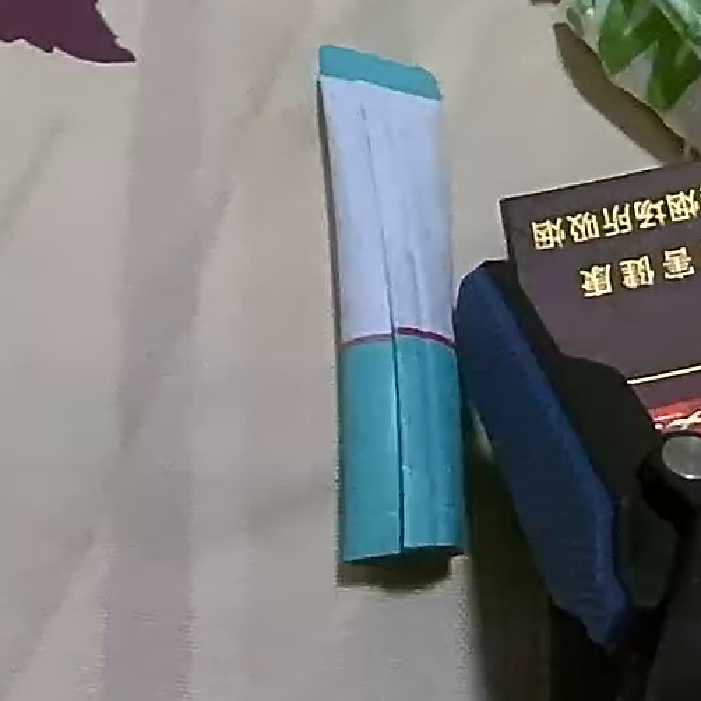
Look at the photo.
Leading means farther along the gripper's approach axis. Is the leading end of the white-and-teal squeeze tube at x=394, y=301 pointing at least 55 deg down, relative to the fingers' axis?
Nope

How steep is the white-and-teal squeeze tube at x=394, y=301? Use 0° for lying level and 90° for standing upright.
2 deg

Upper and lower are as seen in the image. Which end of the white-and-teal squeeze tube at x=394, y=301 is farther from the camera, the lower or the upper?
Upper

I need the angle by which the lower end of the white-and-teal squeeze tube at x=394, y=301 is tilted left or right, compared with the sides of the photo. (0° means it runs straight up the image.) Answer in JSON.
{"direction": "right", "degrees": 2}

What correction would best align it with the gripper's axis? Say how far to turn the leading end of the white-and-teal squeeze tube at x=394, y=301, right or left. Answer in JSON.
{"turn": "left", "degrees": 5}

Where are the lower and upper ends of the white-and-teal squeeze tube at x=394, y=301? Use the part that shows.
x=397, y=559 and x=380, y=41

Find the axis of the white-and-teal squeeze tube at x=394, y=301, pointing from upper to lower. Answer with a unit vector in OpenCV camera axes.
x=0.01, y=0.93, z=-0.37

